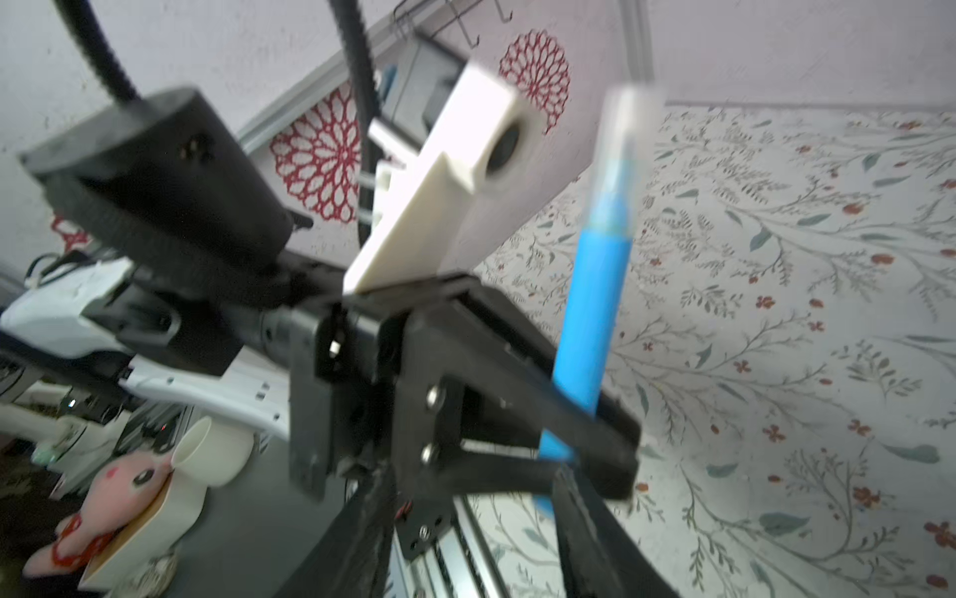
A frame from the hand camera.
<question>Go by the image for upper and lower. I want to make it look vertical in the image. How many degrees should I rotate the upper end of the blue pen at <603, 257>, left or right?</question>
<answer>turn it 11 deg left</answer>
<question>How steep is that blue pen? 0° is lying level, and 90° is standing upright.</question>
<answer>45 deg</answer>
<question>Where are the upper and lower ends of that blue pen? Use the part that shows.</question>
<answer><638, 84> and <573, 408></answer>
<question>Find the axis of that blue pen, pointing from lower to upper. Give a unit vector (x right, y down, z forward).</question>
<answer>[0.12, -0.96, -0.26]</answer>
